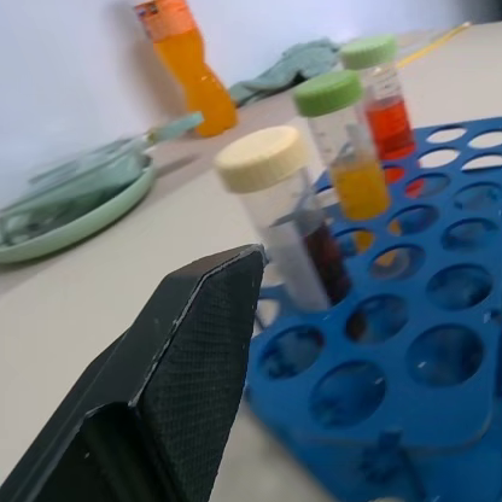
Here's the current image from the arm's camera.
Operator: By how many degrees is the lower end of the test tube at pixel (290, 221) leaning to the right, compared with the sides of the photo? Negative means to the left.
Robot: 24
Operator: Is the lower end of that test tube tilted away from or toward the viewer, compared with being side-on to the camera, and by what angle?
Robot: Away from the viewer by 29°.
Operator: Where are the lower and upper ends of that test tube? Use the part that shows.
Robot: (328, 307) and (251, 133)
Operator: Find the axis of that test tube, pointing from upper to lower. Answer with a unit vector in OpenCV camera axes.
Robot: (0.40, 0.77, 0.49)
